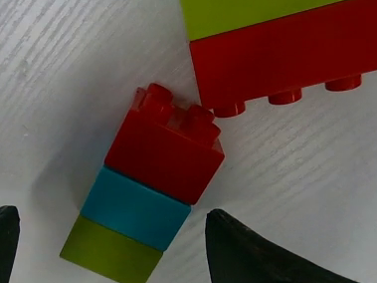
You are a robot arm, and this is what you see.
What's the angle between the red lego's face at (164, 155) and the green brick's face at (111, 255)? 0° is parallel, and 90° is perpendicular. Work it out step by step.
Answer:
Normal (right, down, forward): [0.04, 0.31, -0.95]
Other normal: [0.04, 0.35, -0.94]
Result: 2 degrees
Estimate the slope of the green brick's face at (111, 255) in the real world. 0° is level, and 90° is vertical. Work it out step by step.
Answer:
Normal (right, down, forward): [0.04, 0.35, -0.94]
Up: [0.04, 0.35, -0.94]
Result: 0 degrees
